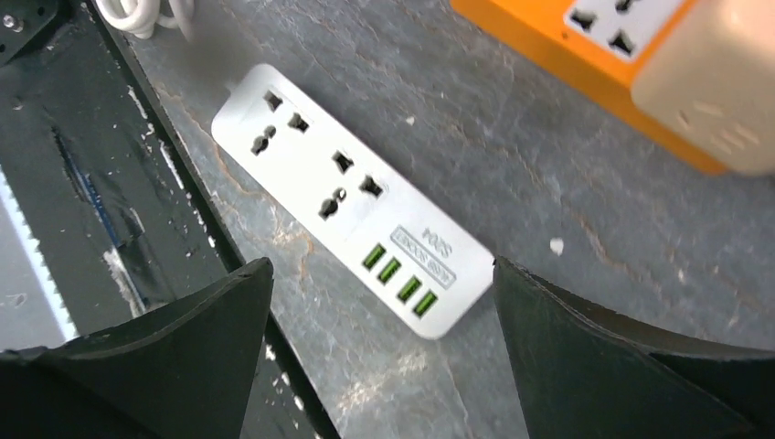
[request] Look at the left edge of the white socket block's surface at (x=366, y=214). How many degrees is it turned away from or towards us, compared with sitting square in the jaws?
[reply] Away from us by 13 degrees
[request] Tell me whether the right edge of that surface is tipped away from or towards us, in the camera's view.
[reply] Towards us
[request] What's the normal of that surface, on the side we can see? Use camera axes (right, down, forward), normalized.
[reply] x=-0.23, y=-0.05, z=-0.97
